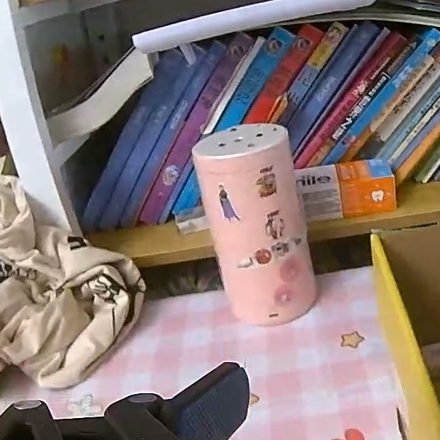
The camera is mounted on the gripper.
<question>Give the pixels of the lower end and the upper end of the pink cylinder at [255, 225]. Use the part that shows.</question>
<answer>[278, 324] and [235, 126]</answer>
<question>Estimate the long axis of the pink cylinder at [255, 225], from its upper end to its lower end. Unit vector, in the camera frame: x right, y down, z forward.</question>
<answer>(0.23, 0.89, 0.39)</answer>
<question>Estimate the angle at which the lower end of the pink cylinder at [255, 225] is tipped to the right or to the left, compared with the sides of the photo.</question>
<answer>12 degrees to the right.</answer>
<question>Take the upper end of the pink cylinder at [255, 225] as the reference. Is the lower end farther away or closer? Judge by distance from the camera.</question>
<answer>Farther away.</answer>
